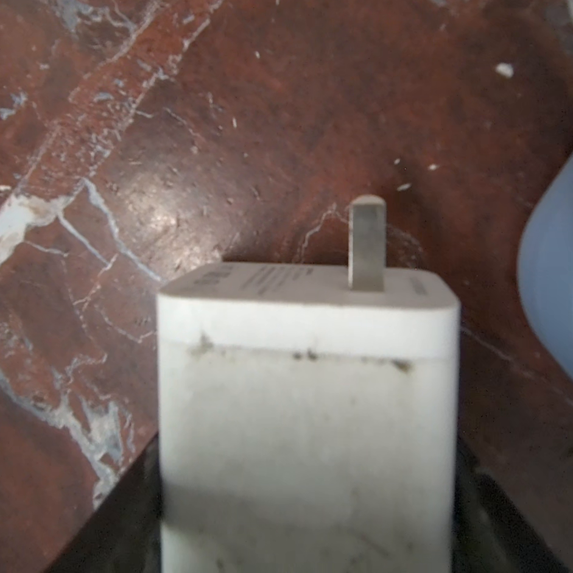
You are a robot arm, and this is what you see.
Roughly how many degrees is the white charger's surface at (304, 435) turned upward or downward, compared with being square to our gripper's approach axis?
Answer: up by 24 degrees
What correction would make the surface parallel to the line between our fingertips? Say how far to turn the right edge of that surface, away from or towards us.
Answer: turn it away from us by 8 degrees
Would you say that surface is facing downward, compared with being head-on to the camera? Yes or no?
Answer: yes
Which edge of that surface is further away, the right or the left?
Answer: left
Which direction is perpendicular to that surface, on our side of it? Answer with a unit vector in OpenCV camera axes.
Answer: x=-0.16, y=0.22, z=-0.96
